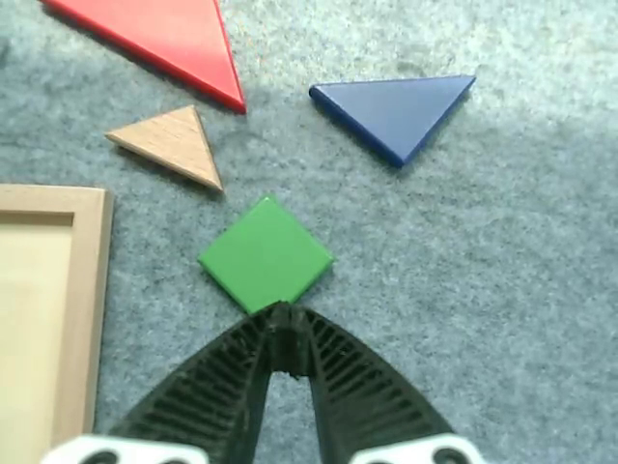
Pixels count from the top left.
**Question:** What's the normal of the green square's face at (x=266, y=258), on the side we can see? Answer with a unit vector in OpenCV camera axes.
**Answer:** x=0.04, y=-0.18, z=-0.98

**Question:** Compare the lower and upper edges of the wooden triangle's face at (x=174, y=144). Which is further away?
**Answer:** upper

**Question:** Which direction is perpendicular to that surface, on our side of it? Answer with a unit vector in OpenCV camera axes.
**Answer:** x=0.05, y=-0.21, z=-0.98

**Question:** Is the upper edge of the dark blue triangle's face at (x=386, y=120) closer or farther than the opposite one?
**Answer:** farther

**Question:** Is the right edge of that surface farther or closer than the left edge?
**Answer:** farther

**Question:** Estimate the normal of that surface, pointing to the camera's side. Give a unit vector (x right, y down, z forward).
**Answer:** x=0.09, y=-0.19, z=-0.98

